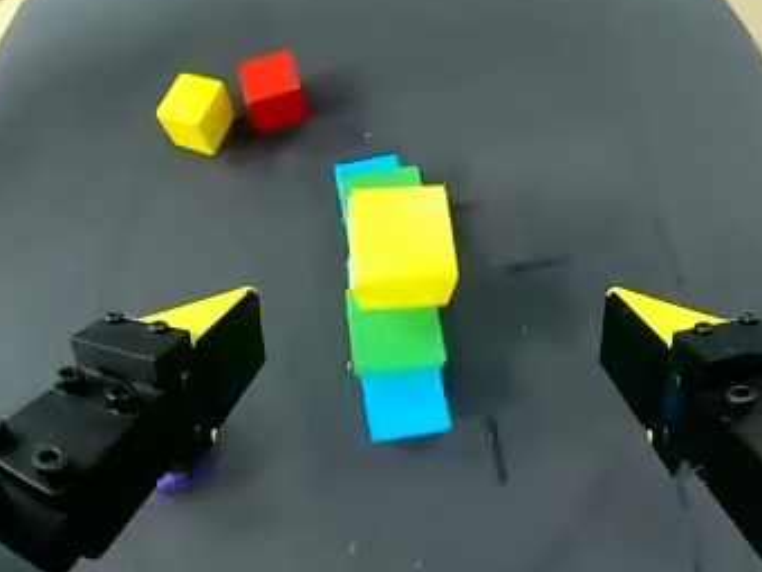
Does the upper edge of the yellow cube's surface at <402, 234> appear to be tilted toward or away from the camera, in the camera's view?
away
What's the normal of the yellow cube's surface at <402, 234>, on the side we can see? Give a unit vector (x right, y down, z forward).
x=-0.04, y=-0.24, z=-0.97
